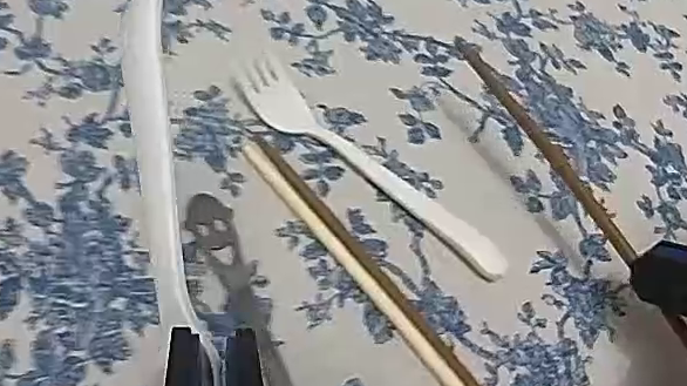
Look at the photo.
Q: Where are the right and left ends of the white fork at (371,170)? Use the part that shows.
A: (505,270) and (235,72)
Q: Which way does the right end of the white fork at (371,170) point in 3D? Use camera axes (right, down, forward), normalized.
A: x=0.75, y=0.57, z=-0.33
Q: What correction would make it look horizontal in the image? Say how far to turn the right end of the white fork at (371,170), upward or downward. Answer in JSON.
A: {"turn": "up", "degrees": 36}
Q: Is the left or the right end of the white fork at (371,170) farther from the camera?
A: left
